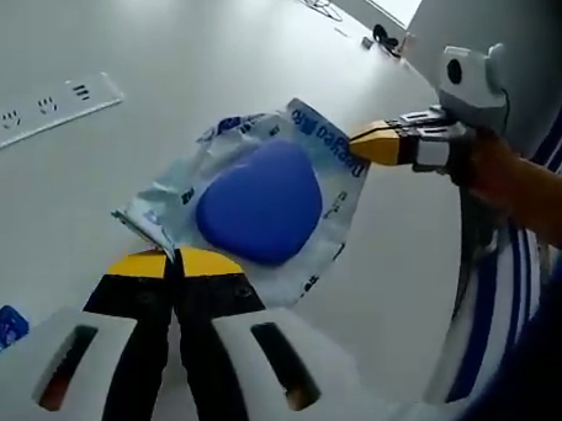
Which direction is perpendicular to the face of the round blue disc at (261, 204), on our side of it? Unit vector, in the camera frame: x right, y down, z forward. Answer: (0.63, -0.33, -0.70)
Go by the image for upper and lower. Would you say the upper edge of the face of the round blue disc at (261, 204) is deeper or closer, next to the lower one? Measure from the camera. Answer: deeper
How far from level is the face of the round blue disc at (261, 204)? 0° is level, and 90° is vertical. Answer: 9°
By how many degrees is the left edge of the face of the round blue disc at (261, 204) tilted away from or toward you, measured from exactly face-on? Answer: 38° toward me
